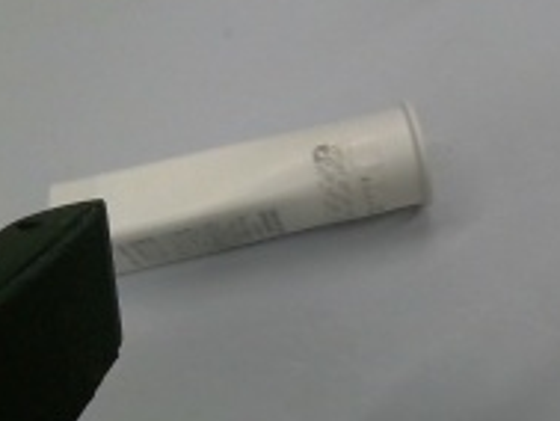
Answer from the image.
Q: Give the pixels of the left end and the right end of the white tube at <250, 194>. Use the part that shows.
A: <59, 238> and <424, 153>
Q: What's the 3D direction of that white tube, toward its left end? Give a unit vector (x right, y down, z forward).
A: [-0.96, 0.22, 0.15]
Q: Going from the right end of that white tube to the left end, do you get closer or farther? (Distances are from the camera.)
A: Farther
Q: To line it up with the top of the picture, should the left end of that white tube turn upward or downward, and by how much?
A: Turn it up by 13 deg
